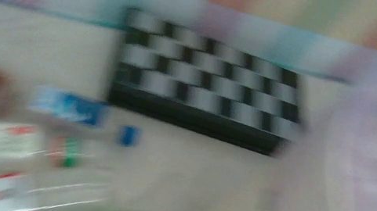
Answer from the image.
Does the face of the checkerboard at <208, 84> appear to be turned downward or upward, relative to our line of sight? Up.
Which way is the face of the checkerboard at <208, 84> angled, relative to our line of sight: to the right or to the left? Right.
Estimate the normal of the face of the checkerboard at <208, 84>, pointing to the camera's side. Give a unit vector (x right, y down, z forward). [0.39, -0.54, -0.75]
